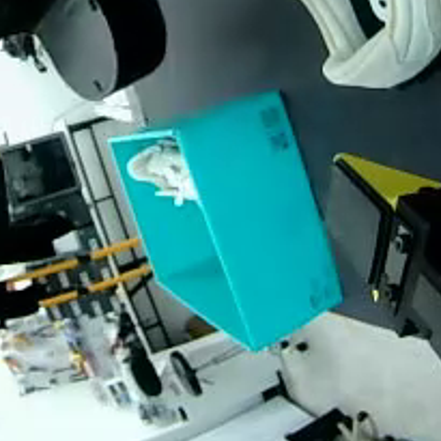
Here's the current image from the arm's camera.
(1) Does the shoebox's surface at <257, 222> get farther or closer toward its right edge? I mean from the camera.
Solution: farther
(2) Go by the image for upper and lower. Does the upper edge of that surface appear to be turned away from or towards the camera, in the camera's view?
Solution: towards the camera
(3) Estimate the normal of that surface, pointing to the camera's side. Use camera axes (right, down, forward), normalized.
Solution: (0.45, 0.13, -0.88)
